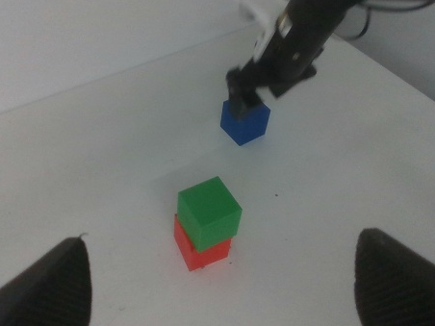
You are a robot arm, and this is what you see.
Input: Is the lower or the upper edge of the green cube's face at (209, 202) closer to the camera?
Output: Lower.
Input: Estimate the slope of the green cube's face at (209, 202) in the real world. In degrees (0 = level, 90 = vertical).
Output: 3 deg.
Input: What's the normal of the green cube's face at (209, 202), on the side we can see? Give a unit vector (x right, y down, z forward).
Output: [0.06, -0.58, -0.81]
